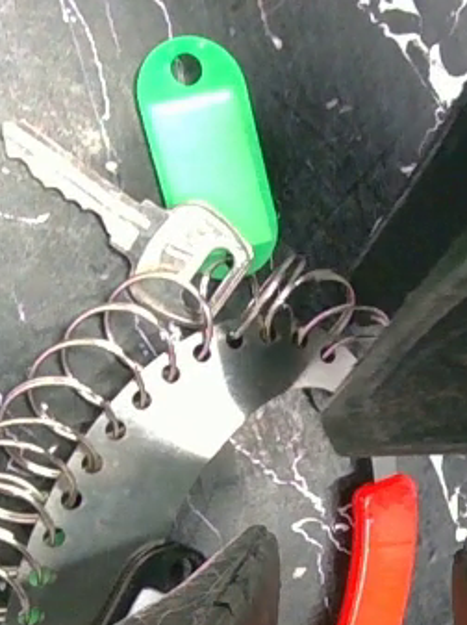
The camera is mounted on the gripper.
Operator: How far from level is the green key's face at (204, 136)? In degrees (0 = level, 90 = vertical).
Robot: 12°
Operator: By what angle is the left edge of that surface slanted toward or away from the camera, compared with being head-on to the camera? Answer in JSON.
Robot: {"direction": "toward", "degrees": 8}
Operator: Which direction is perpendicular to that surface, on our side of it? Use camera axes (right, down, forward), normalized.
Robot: [0.16, 0.06, -0.98]
